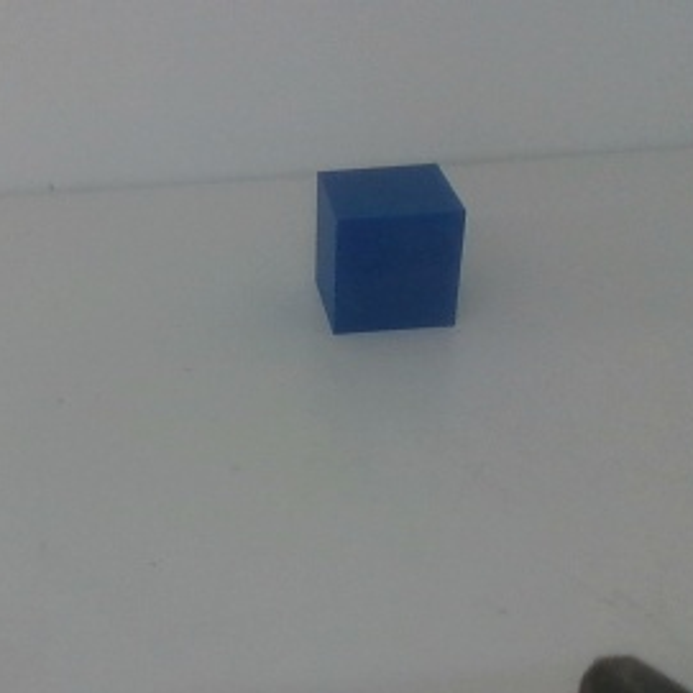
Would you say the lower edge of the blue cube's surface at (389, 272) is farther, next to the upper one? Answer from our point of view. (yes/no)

yes

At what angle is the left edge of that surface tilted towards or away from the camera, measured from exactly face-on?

12 degrees towards

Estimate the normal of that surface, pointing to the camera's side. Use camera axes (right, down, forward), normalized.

x=0.15, y=0.61, z=-0.78

